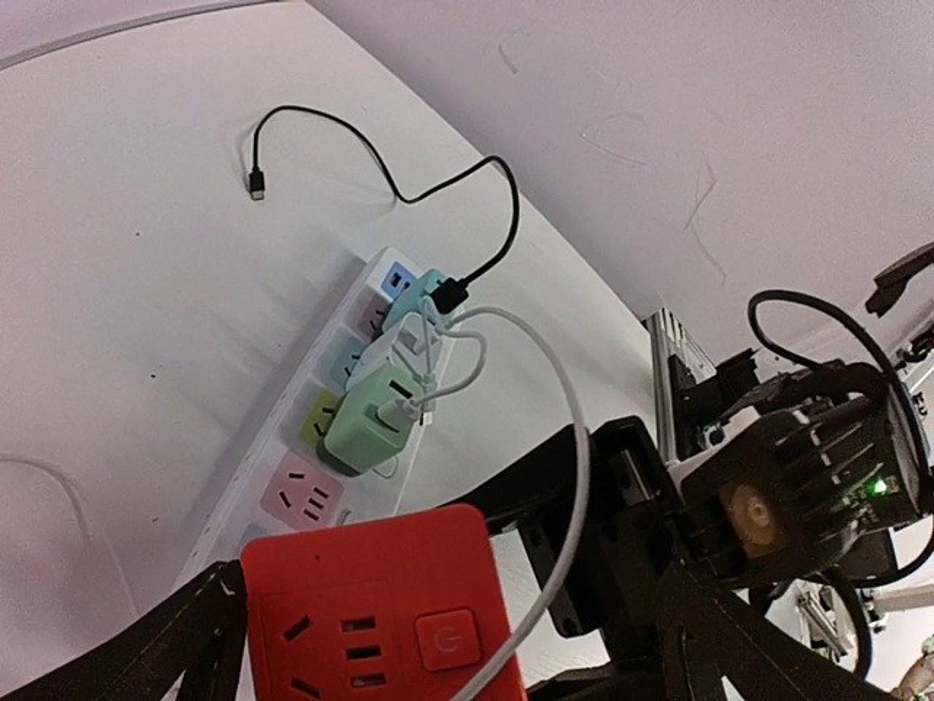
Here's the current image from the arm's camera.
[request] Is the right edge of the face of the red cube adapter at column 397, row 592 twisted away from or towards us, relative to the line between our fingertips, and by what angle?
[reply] towards by 4 degrees
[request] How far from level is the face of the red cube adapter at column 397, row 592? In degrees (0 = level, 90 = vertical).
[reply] 44 degrees
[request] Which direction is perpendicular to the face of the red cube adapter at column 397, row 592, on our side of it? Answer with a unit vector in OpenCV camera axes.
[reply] x=-0.05, y=-0.54, z=-0.84
